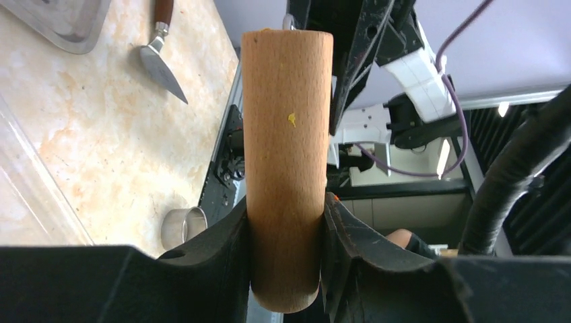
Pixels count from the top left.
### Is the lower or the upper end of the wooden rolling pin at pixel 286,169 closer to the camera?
upper

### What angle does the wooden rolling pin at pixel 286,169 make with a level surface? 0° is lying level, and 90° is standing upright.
10°

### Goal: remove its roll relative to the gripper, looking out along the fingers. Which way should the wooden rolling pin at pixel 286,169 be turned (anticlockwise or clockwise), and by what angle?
turn it anticlockwise by 2°

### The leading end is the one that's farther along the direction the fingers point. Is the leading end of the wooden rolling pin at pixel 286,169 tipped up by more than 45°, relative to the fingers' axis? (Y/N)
Y

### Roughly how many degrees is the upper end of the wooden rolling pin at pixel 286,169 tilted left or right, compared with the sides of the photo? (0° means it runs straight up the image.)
right by 2°

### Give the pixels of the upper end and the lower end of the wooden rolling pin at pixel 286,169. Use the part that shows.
290,30 and 282,312

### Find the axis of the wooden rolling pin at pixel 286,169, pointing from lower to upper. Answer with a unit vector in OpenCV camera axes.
(0.02, -0.96, -0.28)

